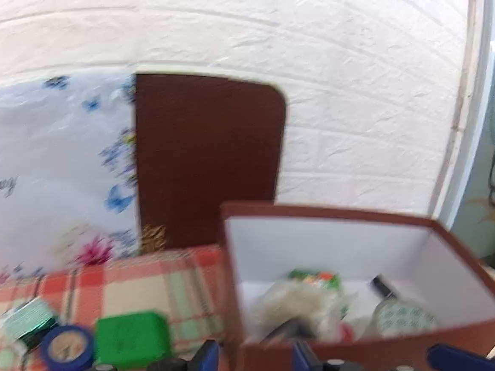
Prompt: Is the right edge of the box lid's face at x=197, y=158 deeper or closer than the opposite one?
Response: Deeper.

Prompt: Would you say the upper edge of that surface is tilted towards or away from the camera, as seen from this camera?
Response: Towards.

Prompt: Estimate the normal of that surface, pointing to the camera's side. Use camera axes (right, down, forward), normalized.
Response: x=0.42, y=0.28, z=-0.86

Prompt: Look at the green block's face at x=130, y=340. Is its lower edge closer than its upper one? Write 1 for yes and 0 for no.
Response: 1

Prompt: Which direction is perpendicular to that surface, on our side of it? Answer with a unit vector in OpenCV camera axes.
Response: x=0.11, y=-0.92, z=-0.39

